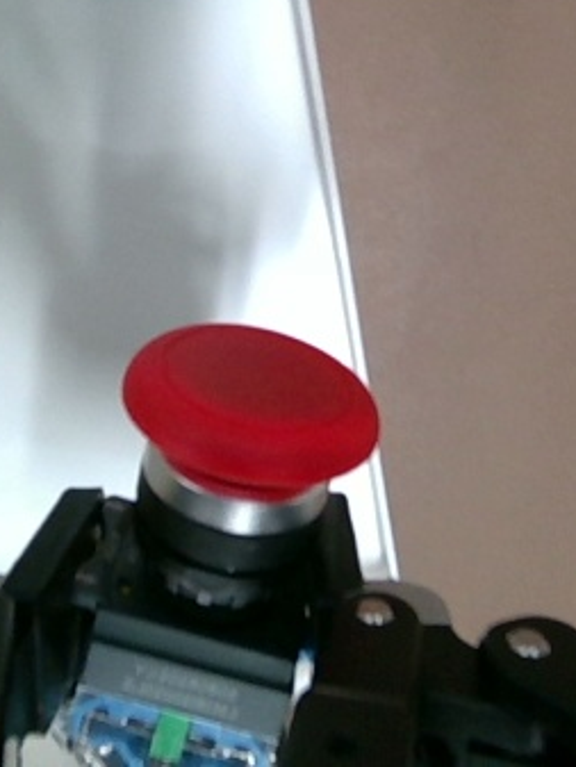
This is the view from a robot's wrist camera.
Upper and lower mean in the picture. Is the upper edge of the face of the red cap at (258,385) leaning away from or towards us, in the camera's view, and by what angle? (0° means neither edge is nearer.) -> 55° away
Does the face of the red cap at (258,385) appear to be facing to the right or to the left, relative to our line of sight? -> right
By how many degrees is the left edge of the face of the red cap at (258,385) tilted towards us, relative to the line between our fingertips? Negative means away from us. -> 10
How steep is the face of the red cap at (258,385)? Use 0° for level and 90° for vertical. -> 78°
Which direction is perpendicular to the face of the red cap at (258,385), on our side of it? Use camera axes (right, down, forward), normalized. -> x=0.18, y=-0.81, z=-0.55
